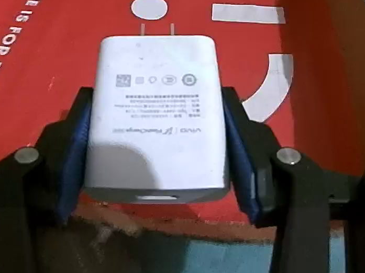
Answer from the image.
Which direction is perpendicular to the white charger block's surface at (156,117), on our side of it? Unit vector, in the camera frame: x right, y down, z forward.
[0.04, -0.35, -0.94]
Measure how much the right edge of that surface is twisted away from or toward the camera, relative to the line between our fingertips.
2° toward the camera
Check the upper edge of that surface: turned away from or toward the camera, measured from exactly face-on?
Away from the camera
